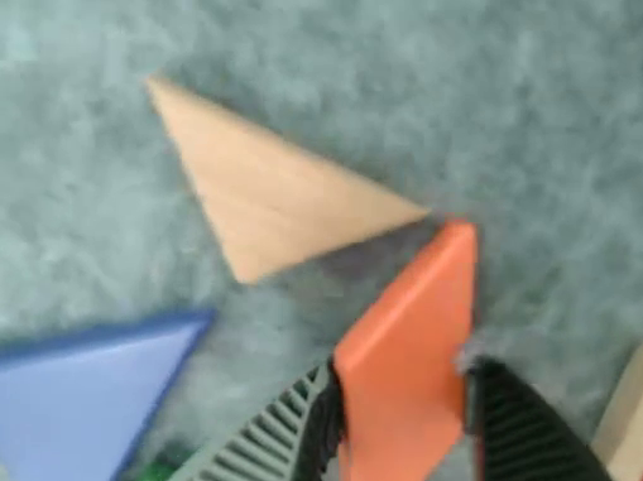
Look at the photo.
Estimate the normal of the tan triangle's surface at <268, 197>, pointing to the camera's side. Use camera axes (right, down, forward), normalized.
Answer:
(-0.04, 0.28, -0.96)
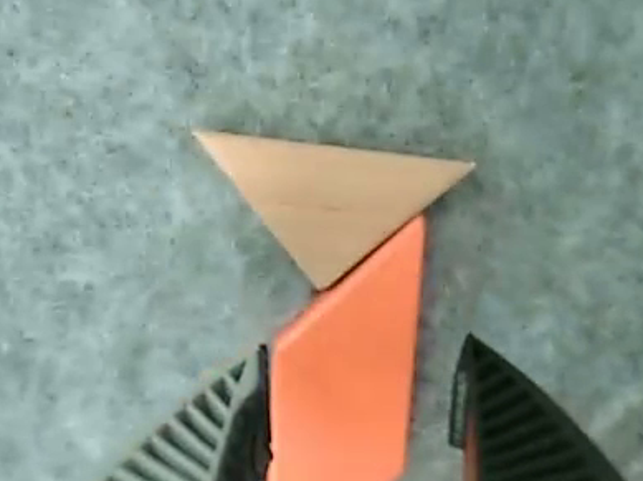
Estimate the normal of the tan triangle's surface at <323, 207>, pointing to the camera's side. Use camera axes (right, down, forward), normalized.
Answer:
(-0.01, 0.11, -0.99)
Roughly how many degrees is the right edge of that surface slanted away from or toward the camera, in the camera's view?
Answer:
0°.
